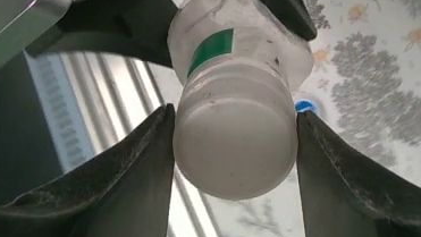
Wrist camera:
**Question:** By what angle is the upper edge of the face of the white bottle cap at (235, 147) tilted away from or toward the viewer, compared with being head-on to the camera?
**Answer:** 29° toward the viewer.

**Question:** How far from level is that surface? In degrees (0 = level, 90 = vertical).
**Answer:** 33°.

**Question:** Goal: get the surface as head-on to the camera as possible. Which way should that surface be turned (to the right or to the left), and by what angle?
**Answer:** 0°.

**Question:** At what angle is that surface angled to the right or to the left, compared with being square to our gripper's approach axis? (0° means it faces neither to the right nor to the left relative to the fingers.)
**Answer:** 1° to the right.

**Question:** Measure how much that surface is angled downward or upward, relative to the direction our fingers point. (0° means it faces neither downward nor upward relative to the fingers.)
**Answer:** 32° upward.

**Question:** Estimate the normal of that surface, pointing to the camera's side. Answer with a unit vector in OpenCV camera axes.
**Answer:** [-0.06, 0.43, -0.90]

